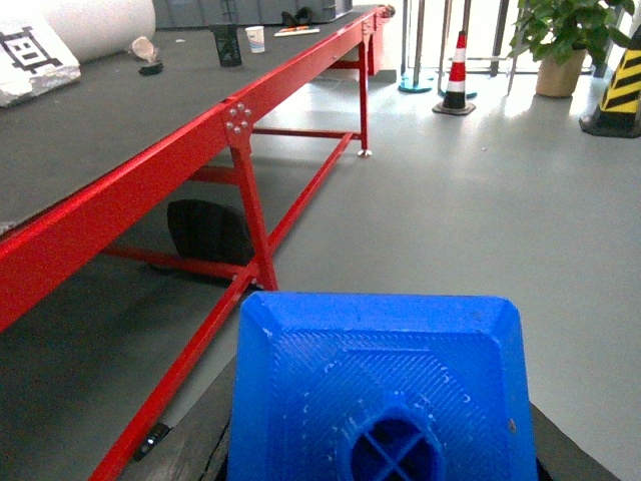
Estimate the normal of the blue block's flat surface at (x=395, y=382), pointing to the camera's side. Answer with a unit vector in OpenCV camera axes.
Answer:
x=-0.04, y=-0.14, z=-0.99
